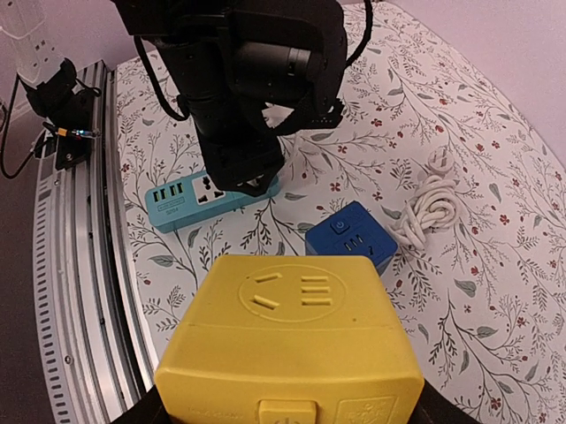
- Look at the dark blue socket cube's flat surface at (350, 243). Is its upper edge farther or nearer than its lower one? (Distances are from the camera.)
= farther
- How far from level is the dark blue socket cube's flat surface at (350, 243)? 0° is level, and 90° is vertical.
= 4°
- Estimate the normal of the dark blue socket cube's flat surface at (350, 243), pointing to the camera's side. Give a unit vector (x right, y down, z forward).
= [-0.06, -0.51, -0.86]
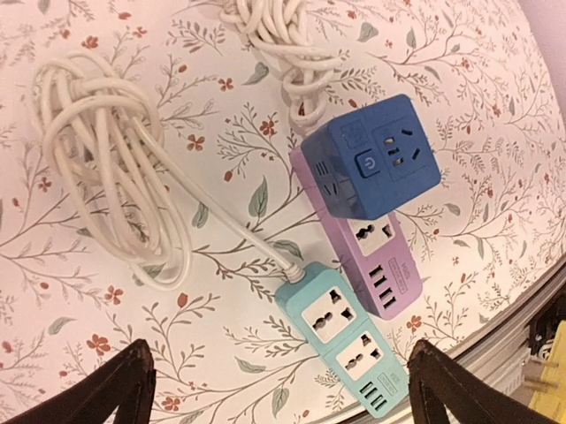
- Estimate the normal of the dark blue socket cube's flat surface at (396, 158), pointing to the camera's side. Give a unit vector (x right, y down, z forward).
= [0.19, 0.02, -0.98]
